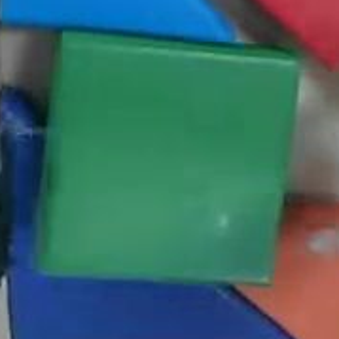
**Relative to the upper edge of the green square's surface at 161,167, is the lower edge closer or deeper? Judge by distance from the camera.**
deeper

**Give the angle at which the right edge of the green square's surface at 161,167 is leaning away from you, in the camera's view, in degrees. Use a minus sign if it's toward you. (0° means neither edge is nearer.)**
9

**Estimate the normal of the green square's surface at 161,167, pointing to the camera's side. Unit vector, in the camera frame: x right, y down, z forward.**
x=0.15, y=0.34, z=-0.93

